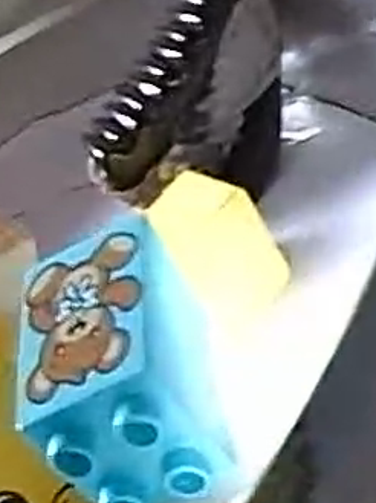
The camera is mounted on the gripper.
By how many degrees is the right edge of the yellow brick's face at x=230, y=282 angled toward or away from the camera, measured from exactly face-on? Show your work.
Normal (right, down, forward): x=0.56, y=0.20, z=-0.81
Result: 38° away
